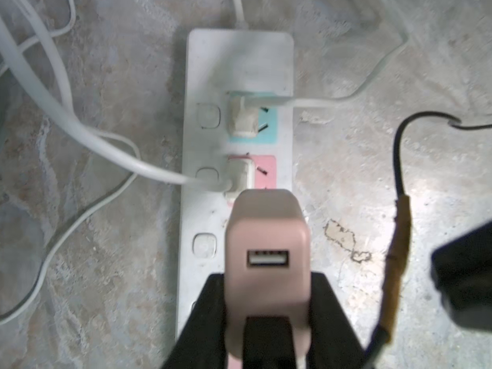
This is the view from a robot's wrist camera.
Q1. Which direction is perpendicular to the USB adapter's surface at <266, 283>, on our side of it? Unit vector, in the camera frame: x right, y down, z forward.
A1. x=-0.07, y=0.18, z=-0.98

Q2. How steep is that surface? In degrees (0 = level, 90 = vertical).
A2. 4°

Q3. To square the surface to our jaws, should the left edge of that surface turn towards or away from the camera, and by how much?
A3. Turn it away from the camera by 1°

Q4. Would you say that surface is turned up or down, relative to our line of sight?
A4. Down

